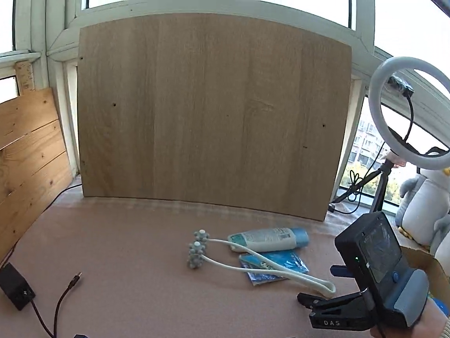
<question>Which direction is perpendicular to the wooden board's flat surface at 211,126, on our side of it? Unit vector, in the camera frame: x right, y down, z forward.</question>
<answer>(0.01, 0.20, -0.98)</answer>
